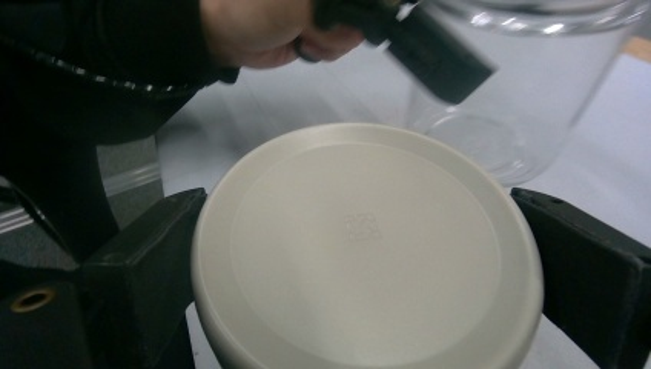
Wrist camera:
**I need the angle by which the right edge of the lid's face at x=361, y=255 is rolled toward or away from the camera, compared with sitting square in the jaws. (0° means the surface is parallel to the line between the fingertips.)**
1 degree away from the camera.

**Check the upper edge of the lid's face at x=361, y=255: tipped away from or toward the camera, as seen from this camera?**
Away from the camera.

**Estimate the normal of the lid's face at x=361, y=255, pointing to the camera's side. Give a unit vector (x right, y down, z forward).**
(0.02, -0.63, -0.78)

